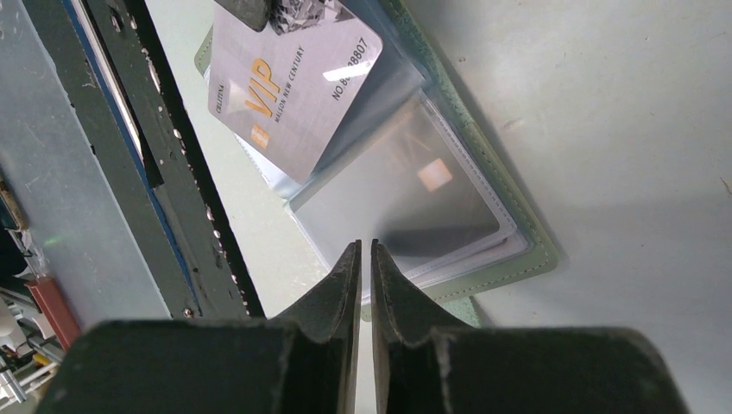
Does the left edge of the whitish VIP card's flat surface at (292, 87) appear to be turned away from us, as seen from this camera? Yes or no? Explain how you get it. Normal (right, down, forward): [-0.49, 0.65, -0.58]
Result: Yes
